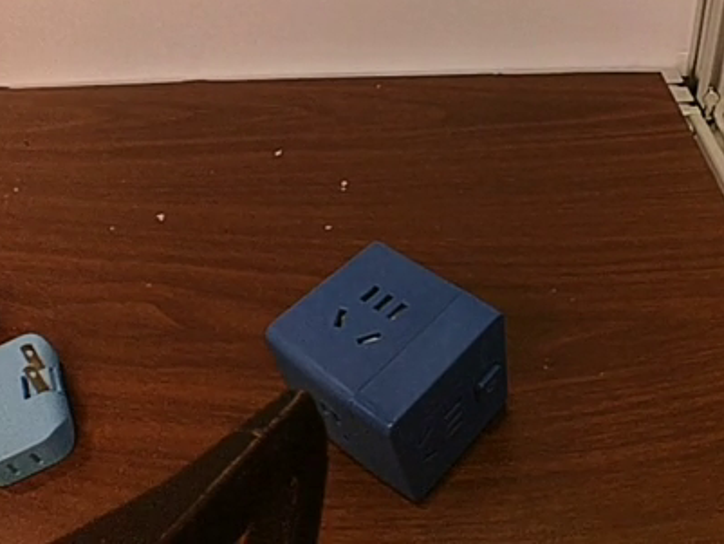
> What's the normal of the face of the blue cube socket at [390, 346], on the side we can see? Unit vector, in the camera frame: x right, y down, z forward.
(-0.15, -0.68, -0.71)
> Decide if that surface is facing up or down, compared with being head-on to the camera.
Up
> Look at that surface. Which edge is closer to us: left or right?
The right edge
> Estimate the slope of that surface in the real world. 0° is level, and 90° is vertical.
0°
